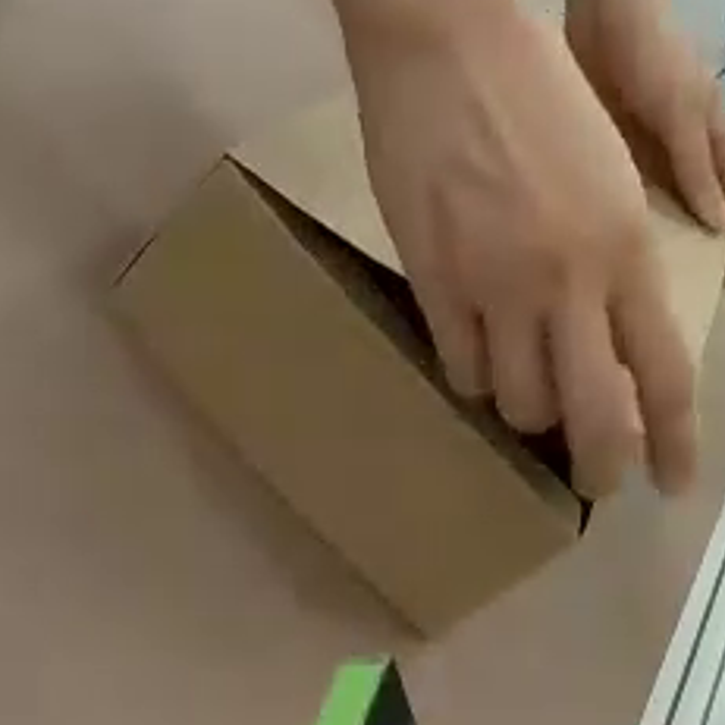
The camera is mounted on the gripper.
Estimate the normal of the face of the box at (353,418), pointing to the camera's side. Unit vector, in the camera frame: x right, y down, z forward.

[-0.40, 0.42, -0.82]

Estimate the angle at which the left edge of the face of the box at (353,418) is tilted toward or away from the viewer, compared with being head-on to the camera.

Away from the viewer by 27 degrees

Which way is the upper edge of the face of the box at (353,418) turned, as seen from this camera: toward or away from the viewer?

Toward the viewer

